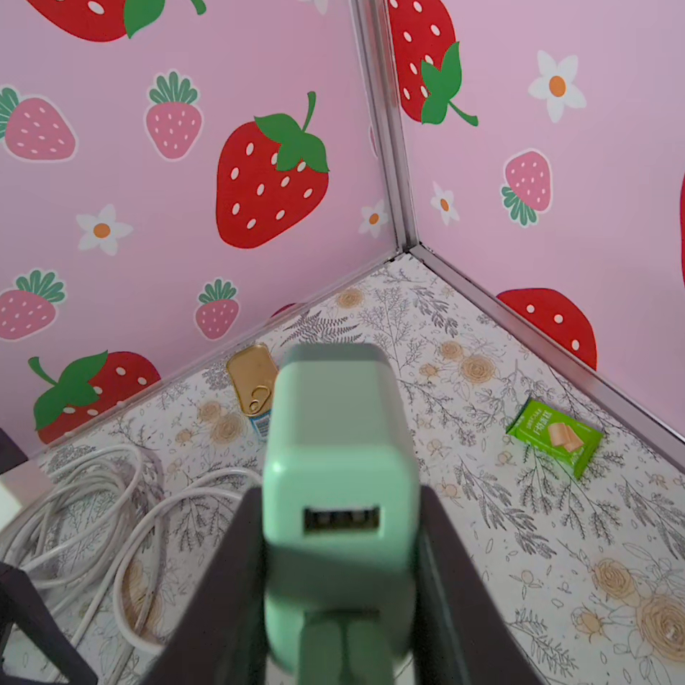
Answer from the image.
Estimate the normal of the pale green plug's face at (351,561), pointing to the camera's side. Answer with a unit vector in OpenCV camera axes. (0.04, 0.33, -0.94)
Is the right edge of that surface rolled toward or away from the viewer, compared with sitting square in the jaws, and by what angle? 2° away.
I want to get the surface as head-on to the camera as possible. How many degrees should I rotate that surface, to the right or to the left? Turn it 4° left.
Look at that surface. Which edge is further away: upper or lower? Lower.
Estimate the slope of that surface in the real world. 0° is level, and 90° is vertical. 65°.
